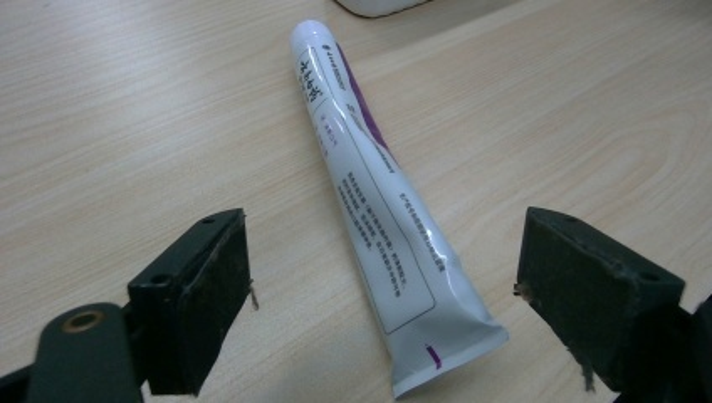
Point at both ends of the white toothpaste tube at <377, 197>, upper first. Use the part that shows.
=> <302, 22> and <451, 374>
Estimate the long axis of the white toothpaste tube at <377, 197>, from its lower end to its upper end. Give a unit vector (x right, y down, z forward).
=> (-0.31, -0.81, 0.50)
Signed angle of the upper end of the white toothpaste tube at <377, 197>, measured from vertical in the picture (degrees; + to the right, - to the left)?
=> -23
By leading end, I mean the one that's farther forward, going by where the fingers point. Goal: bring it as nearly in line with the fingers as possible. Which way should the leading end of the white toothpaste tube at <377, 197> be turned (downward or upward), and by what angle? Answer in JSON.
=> {"turn": "down", "degrees": 41}
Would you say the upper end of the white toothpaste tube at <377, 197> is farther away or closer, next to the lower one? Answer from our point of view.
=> Farther away
